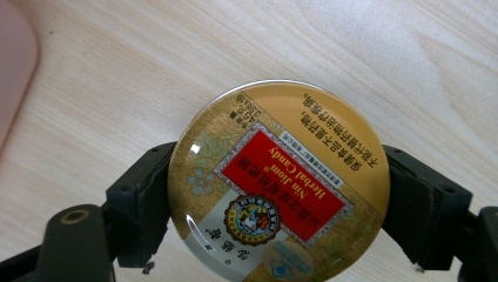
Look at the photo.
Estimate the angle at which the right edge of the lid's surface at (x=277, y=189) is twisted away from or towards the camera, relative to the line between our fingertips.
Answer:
2° towards the camera
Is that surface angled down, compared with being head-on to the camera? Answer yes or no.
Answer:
Yes
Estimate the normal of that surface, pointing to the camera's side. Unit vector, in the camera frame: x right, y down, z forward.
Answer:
[-0.02, 0.16, -0.99]
